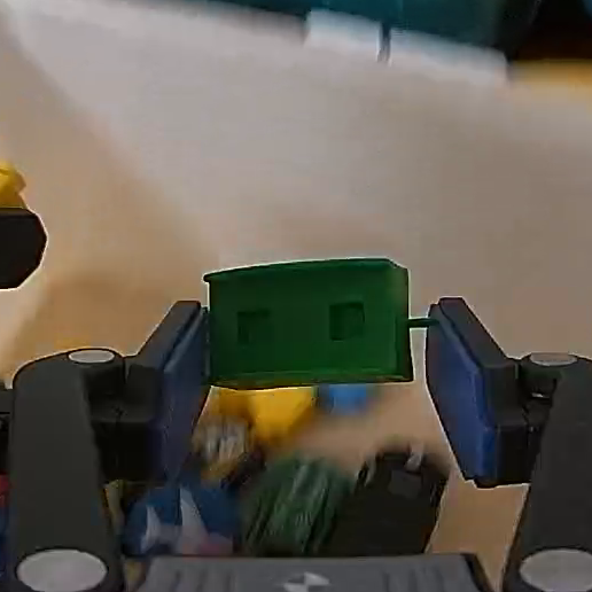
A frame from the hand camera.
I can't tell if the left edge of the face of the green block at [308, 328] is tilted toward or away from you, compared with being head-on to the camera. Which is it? away
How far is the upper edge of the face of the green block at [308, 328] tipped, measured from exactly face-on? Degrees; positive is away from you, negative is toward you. -4
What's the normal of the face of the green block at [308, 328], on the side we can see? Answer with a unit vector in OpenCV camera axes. (-0.17, 0.03, -0.99)
